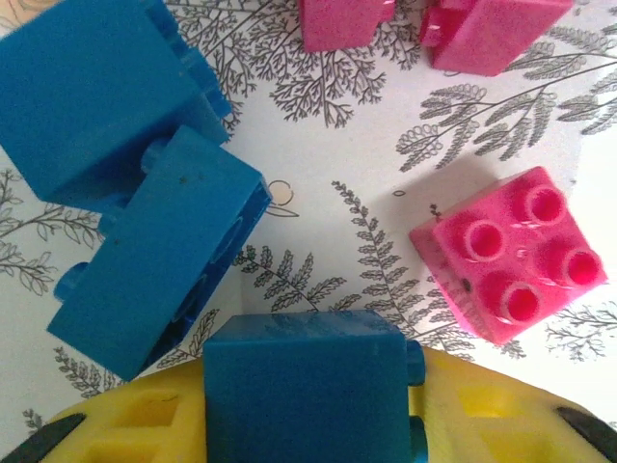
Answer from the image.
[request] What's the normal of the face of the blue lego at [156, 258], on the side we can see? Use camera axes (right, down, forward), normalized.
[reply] (0.01, -0.07, -1.00)
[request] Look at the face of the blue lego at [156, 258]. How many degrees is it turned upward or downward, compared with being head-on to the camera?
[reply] 0°
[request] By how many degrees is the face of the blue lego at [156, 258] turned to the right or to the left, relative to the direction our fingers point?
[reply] 2° right
